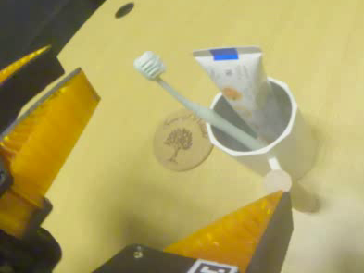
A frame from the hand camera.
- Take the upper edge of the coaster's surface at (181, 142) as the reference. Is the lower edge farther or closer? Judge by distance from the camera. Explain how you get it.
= Normal (right, down, forward): x=-0.55, y=-0.40, z=-0.73
Result: Closer.
